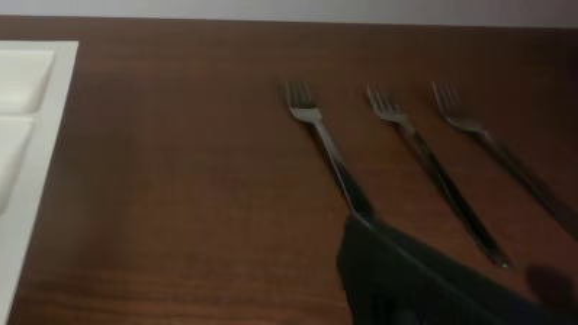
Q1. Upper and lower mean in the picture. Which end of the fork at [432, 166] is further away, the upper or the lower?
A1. upper

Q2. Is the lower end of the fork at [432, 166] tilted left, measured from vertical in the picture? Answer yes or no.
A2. no

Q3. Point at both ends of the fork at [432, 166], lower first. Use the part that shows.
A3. [506, 268] and [372, 82]

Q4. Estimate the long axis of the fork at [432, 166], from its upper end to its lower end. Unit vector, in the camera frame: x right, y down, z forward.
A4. [0.18, 0.65, -0.74]

